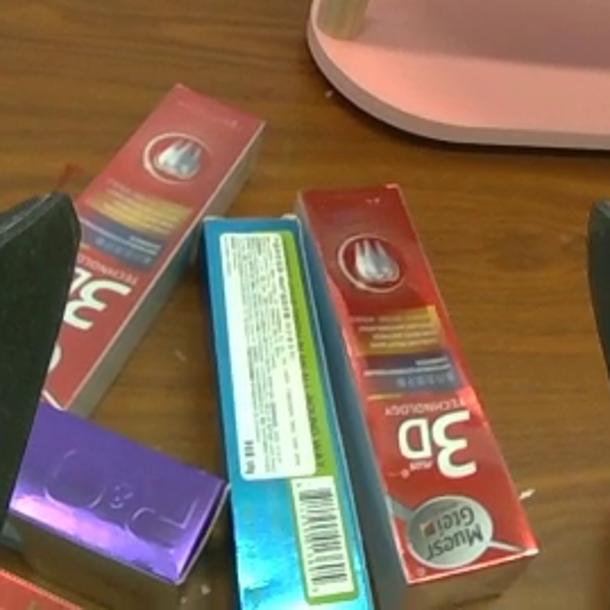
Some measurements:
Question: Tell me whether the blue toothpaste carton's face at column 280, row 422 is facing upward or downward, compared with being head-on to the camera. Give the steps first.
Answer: Normal (right, down, forward): x=0.18, y=-0.55, z=-0.81
Result: up

